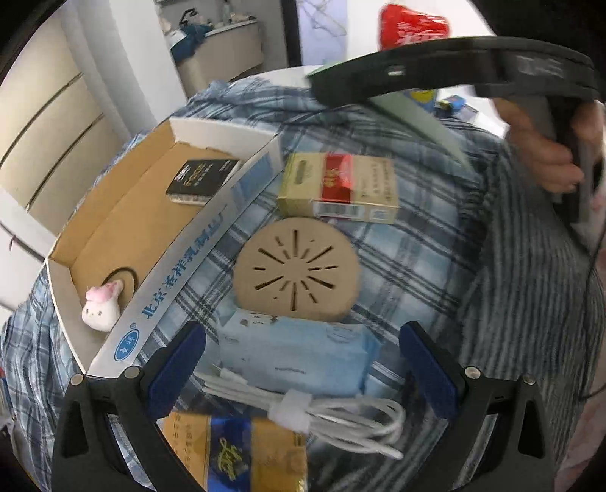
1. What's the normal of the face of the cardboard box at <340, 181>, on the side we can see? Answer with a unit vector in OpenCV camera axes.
(-0.08, -0.47, -0.88)
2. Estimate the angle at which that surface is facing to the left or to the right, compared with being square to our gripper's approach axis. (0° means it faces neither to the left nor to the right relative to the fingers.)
Left by 7 degrees.
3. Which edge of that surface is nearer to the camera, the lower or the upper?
Lower.
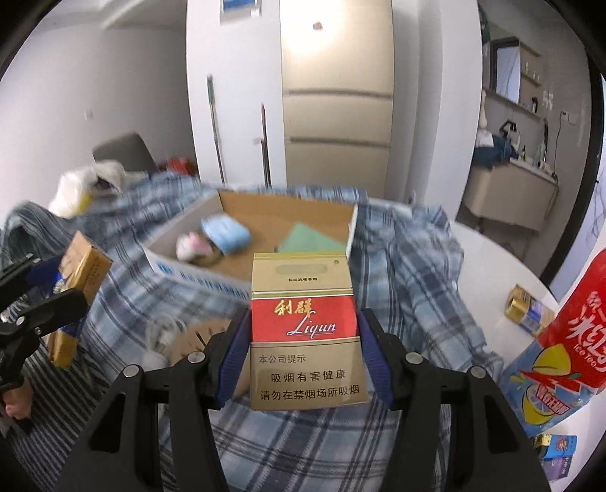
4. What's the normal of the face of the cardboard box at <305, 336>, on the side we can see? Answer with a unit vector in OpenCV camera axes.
(0.01, -0.54, -0.84)
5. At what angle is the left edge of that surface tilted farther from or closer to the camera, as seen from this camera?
Closer by 1 degree.
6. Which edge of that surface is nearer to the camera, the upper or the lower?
Lower.
